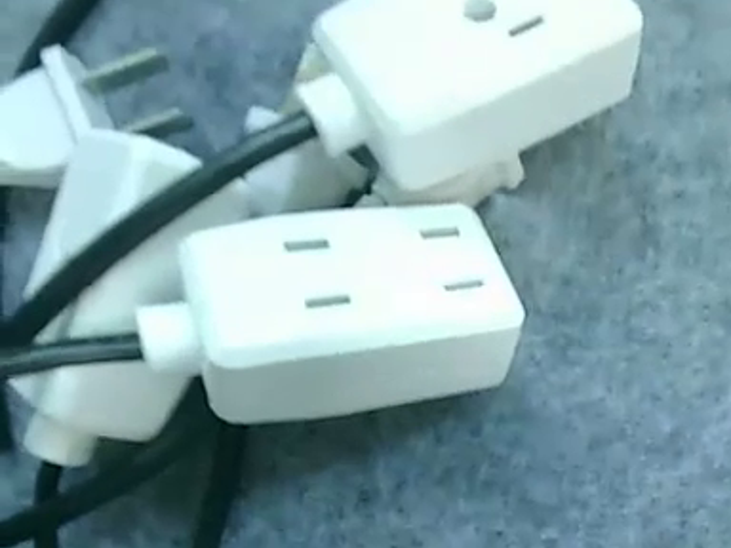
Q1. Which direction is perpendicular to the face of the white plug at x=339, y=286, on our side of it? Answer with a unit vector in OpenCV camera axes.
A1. [0.02, -0.60, -0.80]

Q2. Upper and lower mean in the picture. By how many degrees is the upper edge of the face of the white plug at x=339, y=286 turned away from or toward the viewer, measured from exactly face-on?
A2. 36 degrees away from the viewer

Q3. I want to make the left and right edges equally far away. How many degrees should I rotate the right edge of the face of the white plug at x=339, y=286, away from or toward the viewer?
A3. 0 degrees

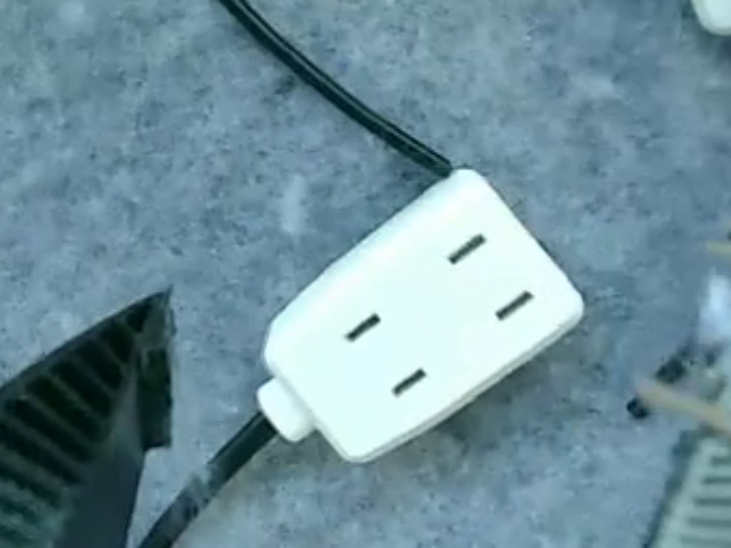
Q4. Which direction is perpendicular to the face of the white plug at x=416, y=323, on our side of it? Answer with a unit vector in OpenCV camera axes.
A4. [-0.05, 0.20, -0.98]

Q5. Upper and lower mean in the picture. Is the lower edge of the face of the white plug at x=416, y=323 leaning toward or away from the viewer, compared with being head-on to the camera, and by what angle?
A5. 14 degrees away from the viewer

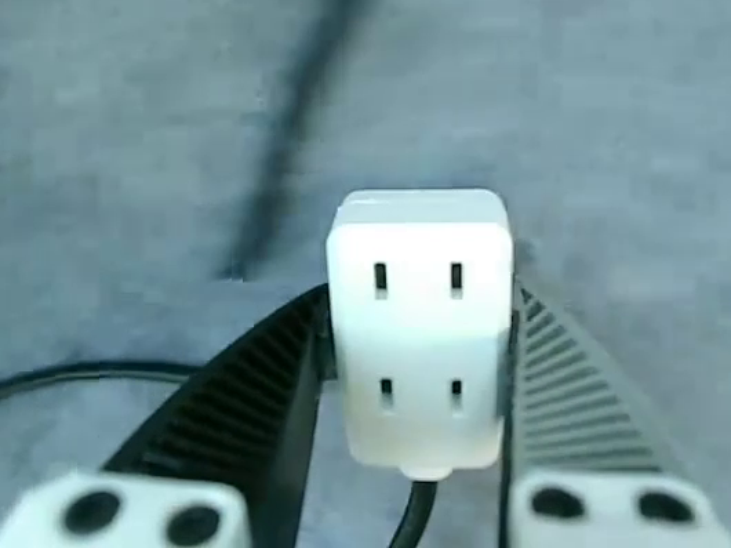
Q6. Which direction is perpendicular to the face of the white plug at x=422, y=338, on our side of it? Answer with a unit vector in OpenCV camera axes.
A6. [-0.12, 0.47, -0.87]

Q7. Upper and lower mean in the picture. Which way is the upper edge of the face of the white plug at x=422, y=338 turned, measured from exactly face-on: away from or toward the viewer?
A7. toward the viewer

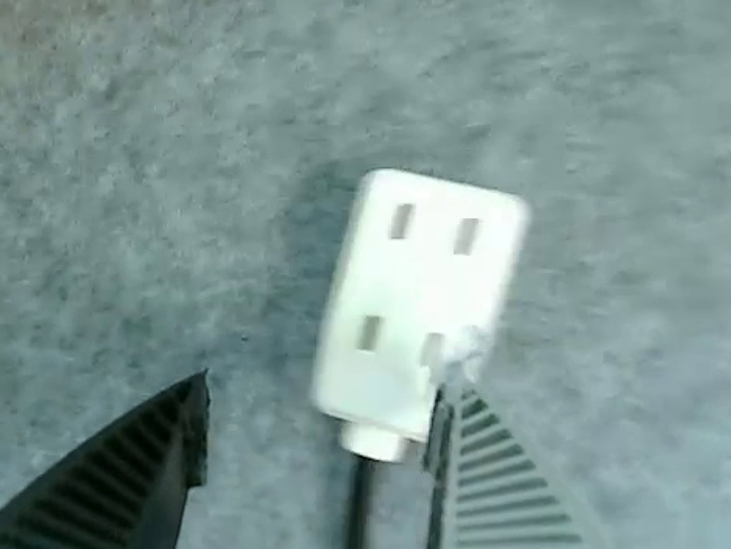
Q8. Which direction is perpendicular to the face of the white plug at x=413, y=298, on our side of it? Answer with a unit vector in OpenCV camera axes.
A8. [-0.06, -0.03, -1.00]

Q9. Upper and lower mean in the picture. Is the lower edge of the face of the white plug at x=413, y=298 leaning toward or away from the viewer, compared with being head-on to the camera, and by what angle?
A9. 0 degrees

